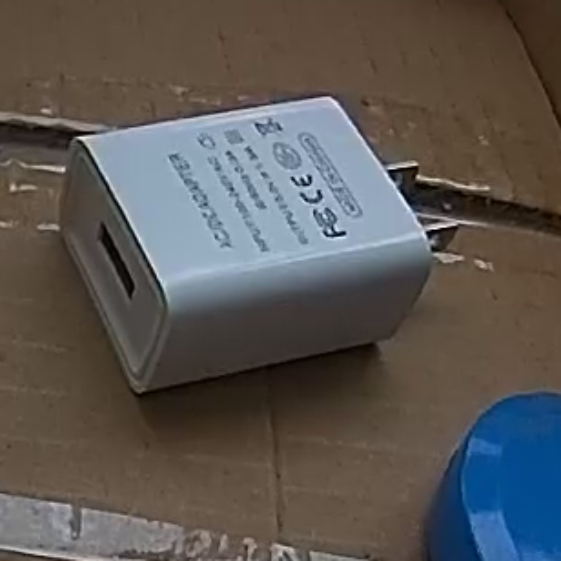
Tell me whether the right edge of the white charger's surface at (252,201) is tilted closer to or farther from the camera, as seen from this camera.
farther
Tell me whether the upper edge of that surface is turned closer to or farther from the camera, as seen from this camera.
farther
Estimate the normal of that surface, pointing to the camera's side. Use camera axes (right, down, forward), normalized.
[0.32, -0.61, -0.73]
